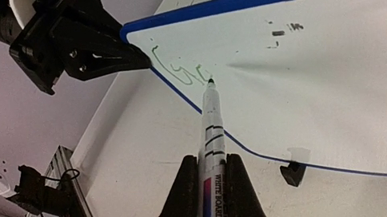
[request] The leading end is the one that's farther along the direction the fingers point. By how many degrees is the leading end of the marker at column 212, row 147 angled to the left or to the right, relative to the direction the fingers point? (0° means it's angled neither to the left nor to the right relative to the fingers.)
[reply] 0 deg
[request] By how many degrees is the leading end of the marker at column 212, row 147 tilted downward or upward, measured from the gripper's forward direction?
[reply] 10 deg downward
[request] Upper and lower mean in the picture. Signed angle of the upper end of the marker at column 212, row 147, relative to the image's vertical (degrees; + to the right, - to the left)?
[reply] 0
